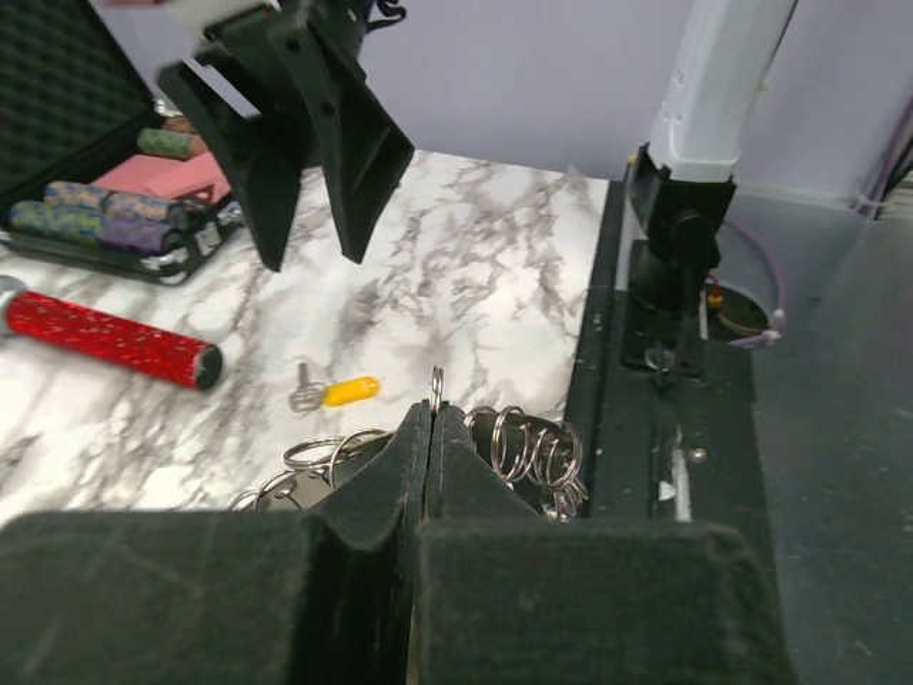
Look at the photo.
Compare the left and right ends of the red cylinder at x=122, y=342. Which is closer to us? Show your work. Ends: right x=220, y=372; left x=5, y=306
Axis, left to right (right, down, forward): (0.95, 0.25, -0.21)
Result: Right.
